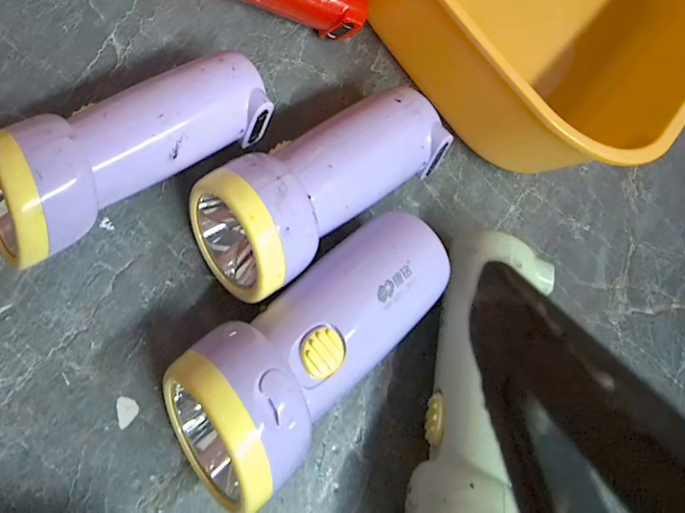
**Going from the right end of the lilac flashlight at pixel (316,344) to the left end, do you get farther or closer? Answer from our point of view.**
Closer

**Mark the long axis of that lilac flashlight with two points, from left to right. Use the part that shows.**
(191,464) and (432,231)

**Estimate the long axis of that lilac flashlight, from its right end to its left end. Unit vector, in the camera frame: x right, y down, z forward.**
[-0.63, 0.51, -0.58]

